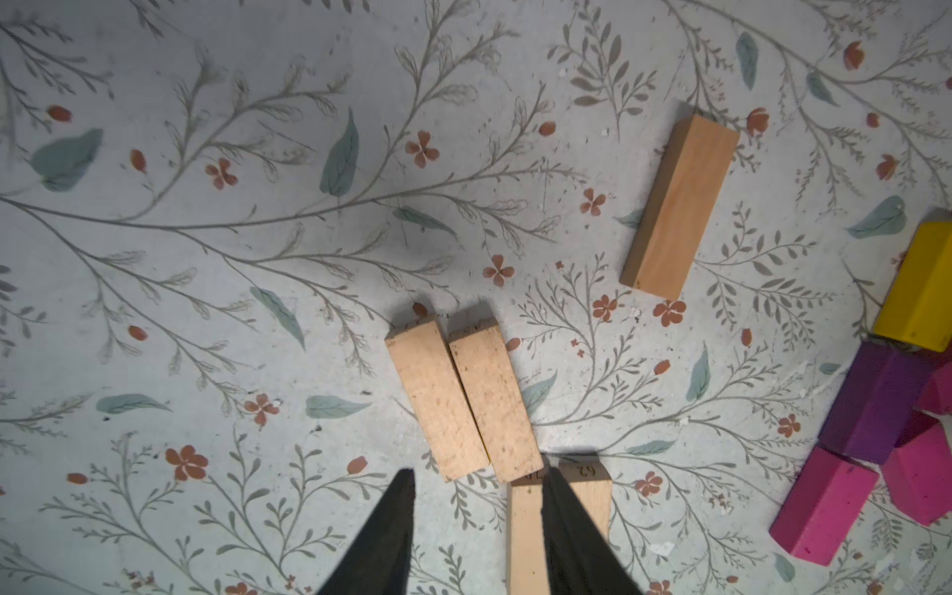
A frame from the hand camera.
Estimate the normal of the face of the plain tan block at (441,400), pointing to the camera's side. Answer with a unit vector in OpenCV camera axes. (0.09, 0.20, -0.97)
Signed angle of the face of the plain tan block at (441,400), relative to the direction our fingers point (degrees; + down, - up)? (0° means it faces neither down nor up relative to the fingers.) -15
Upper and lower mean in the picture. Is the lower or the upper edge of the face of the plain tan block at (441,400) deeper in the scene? lower
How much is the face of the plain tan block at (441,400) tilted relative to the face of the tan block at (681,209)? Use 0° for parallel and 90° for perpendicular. 1 degree
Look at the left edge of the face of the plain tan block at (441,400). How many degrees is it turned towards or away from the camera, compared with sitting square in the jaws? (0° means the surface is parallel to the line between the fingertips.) towards by 5 degrees
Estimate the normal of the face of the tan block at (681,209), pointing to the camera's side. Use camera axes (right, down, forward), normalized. (0.09, 0.18, -0.98)
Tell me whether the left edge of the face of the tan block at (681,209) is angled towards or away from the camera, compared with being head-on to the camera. towards
